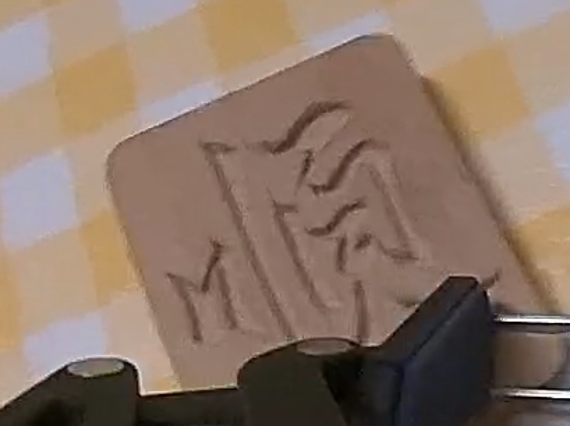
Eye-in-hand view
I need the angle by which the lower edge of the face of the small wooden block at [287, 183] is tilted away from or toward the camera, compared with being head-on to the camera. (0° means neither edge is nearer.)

26° toward

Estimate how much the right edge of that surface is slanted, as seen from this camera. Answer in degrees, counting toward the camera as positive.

15

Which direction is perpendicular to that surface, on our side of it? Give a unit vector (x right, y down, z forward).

x=-0.25, y=-0.40, z=-0.88

